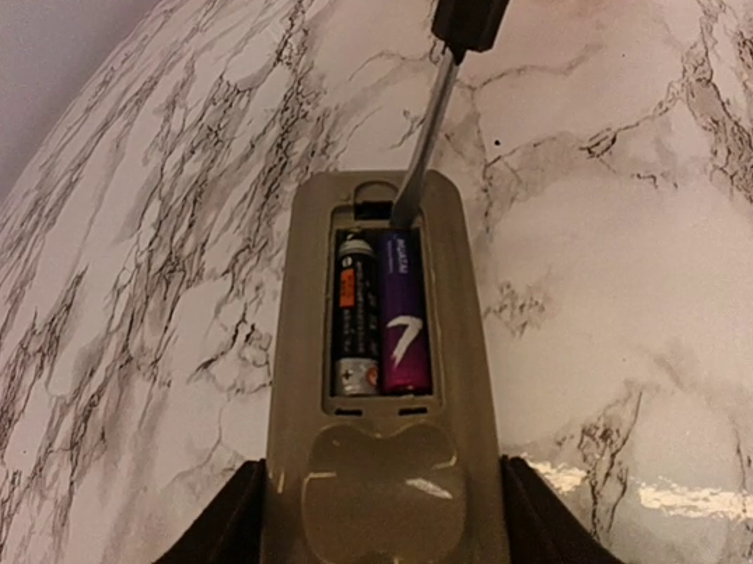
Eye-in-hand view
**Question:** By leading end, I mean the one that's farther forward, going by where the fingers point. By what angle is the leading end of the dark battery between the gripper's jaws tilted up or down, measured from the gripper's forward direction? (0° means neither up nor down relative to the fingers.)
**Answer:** 27 degrees up.

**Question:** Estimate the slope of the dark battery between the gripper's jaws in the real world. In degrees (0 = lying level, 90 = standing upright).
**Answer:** 3 degrees.

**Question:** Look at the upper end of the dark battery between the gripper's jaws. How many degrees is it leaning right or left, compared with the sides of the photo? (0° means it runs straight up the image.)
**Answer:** 1 degree right.

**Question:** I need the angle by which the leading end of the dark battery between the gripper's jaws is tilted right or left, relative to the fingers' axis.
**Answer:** 0 degrees.

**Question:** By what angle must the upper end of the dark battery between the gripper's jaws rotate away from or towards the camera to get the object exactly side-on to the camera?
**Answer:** Turn it 30 degrees towards the camera.

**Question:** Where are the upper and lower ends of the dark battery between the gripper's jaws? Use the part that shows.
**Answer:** column 357, row 234 and column 355, row 395

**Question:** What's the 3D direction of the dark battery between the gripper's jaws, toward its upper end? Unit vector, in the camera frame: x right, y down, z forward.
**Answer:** x=-0.01, y=-0.83, z=0.55

